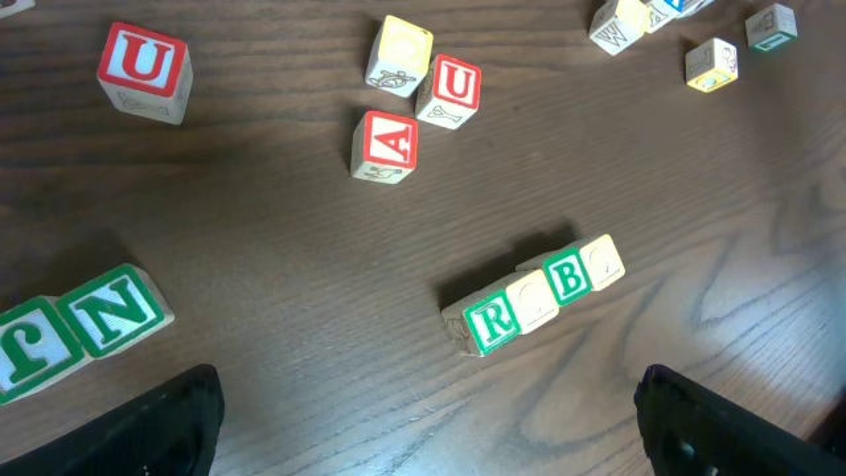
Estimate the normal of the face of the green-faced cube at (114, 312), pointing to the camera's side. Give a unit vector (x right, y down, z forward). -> [0.37, -0.16, -0.91]
